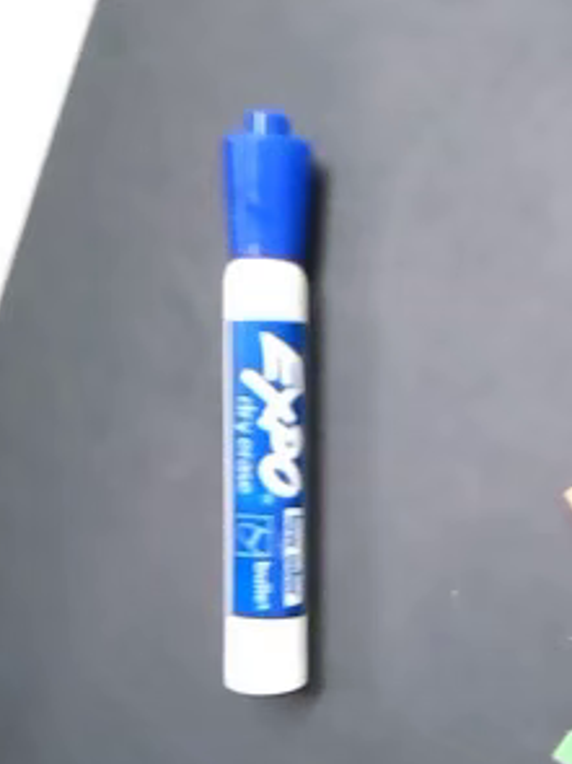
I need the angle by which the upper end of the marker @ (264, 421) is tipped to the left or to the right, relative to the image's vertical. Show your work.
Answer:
Ends: upper (262, 108); lower (265, 692)
Result: 0°
